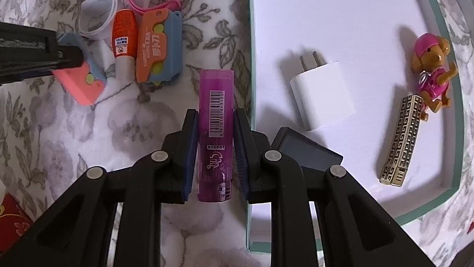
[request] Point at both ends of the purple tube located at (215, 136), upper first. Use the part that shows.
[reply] (216, 69) and (214, 202)
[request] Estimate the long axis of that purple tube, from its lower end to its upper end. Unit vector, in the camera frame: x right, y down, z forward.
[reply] (0.01, -0.99, -0.11)
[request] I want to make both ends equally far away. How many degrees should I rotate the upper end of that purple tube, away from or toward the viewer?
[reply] turn it away from the viewer by 8°
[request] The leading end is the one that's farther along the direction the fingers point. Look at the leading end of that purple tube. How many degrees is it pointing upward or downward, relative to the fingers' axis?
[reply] upward by 62°
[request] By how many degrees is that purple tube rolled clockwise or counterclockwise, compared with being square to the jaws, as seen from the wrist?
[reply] clockwise by 1°
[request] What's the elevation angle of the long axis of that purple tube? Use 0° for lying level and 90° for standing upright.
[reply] 7°
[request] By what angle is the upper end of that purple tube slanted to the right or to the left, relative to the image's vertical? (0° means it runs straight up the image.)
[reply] to the right by 1°
